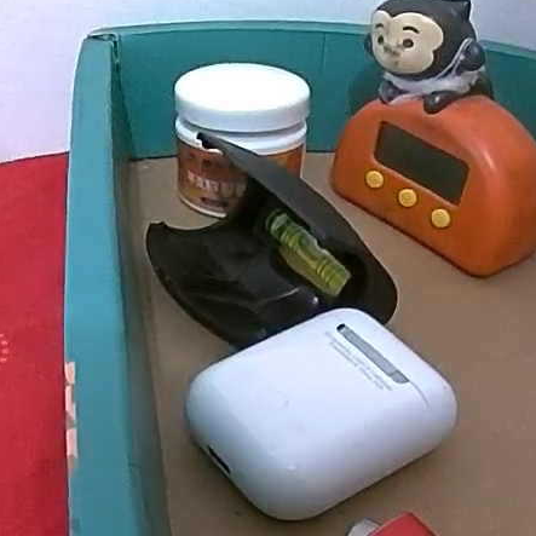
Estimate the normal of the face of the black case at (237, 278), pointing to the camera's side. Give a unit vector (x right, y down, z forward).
[-0.03, -0.70, -0.72]
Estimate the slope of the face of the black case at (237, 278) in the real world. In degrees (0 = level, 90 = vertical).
11°
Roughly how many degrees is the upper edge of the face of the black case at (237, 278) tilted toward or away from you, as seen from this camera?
Away by 43°
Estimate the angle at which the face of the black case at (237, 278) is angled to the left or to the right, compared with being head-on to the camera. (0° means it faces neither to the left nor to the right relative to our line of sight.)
Left by 5°
